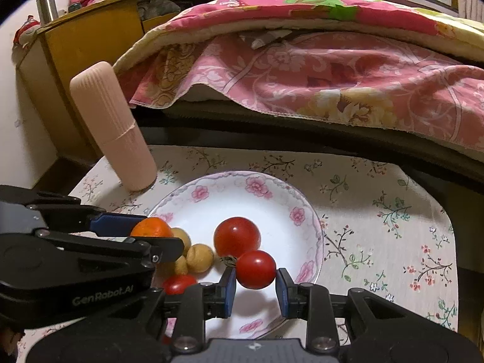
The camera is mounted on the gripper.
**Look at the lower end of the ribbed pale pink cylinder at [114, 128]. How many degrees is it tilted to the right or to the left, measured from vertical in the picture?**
26° right

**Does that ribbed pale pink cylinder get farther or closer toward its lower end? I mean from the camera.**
Farther

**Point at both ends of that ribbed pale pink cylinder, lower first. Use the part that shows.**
[145, 187] and [87, 68]

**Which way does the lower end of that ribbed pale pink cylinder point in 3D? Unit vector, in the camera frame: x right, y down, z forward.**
[0.14, 0.72, 0.68]

